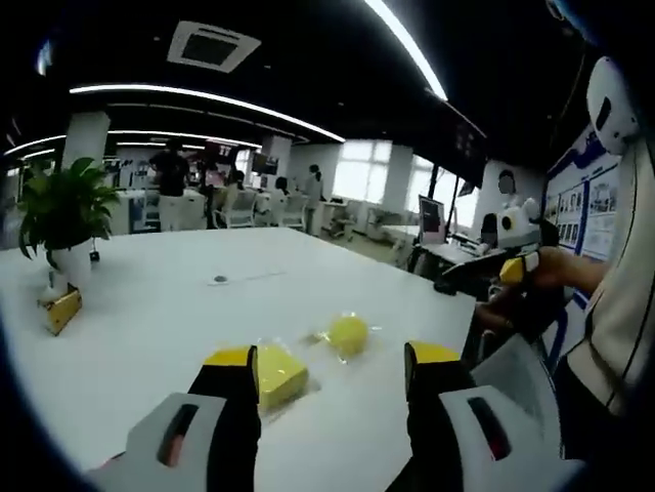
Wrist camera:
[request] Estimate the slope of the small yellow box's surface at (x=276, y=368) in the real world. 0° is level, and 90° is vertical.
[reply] 1 degree
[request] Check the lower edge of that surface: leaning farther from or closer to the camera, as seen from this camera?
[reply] Closer
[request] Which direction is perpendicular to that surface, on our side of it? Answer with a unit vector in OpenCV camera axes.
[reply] x=0.15, y=-0.96, z=-0.25
